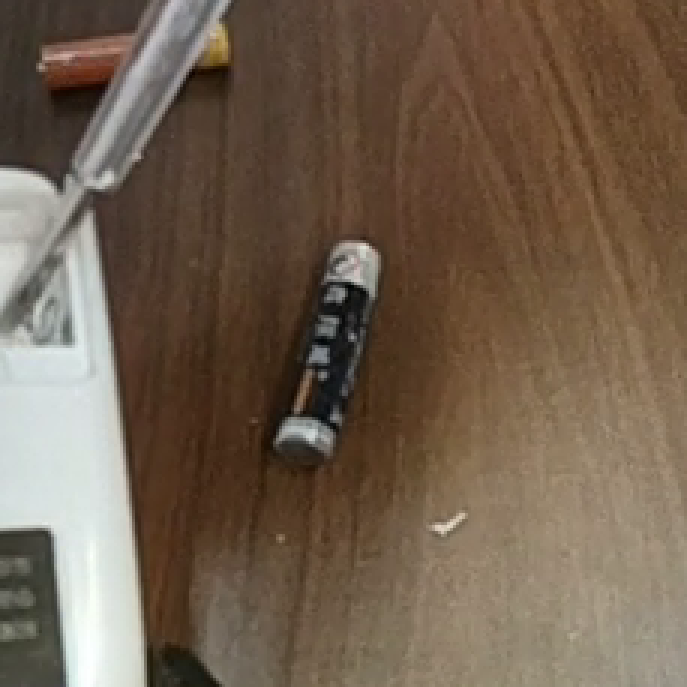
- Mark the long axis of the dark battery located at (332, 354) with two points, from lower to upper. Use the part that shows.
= (300, 465) and (360, 242)
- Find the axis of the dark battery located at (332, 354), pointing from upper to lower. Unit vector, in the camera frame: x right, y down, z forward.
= [-0.21, 0.82, -0.52]
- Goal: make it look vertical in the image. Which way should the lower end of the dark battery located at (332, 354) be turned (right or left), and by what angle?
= turn it 15 deg right
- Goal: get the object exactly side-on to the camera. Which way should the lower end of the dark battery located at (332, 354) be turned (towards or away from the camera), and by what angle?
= turn it 31 deg away from the camera
